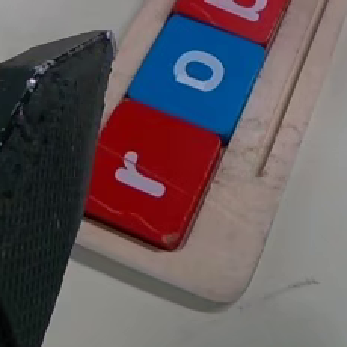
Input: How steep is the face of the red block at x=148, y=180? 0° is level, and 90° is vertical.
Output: 1 degree
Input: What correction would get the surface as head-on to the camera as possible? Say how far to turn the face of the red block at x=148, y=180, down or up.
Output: turn it 18 degrees down
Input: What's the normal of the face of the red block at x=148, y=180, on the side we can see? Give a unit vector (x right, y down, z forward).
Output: (-0.02, -0.31, -0.95)
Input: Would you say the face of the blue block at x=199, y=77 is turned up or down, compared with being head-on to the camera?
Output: up
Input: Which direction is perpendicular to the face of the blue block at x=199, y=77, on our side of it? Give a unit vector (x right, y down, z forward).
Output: (-0.01, -0.33, -0.94)
